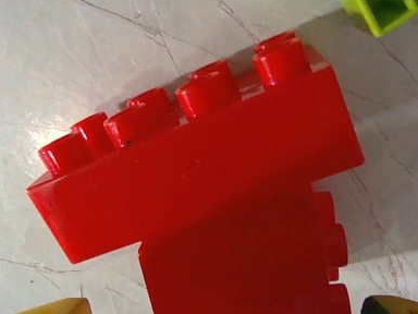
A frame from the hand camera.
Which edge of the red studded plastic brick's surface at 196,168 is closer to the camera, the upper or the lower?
upper
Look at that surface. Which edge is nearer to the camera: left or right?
right
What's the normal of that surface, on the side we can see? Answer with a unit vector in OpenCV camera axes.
x=-0.10, y=0.36, z=-0.93
